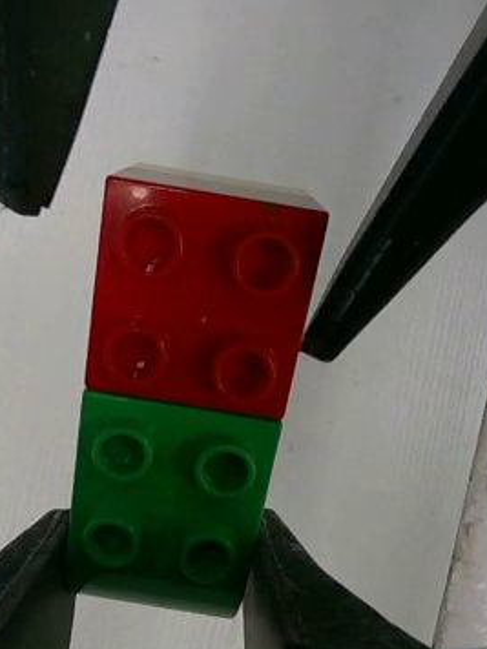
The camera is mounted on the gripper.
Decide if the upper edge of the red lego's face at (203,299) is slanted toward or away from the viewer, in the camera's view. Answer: Toward the viewer.
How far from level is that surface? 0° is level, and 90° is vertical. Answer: 27 degrees.
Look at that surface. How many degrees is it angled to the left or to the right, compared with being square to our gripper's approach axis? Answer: 3 degrees to the left.
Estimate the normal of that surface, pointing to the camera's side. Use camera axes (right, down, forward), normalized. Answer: x=0.03, y=0.18, z=-0.98
